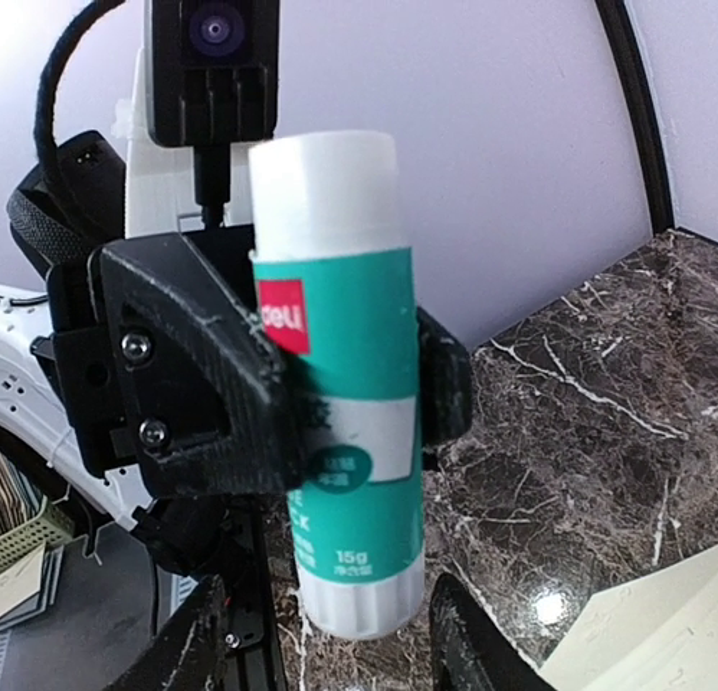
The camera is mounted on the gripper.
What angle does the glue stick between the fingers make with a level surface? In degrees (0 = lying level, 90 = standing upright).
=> 62 degrees.
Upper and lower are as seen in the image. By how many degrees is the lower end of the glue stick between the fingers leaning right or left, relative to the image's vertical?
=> Right by 6 degrees.
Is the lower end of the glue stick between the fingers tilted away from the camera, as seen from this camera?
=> Yes.
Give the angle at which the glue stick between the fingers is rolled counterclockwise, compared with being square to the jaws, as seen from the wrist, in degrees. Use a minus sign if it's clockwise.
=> 6
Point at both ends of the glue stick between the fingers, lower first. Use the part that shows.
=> (374, 638) and (323, 133)
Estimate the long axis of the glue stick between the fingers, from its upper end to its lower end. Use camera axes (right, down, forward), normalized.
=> [0.09, 0.97, 0.22]
